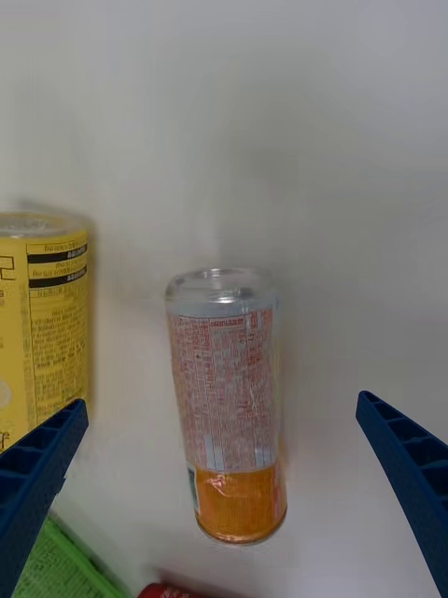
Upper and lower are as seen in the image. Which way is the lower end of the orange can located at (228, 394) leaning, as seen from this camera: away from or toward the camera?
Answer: away
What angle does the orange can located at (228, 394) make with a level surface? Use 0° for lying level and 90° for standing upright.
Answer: 0 deg
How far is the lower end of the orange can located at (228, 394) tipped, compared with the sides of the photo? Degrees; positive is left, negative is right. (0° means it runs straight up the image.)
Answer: -6
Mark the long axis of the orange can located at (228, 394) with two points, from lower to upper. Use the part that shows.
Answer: (243, 543) and (216, 268)
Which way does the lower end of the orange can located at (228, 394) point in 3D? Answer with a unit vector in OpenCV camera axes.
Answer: (0.09, 0.95, 0.29)
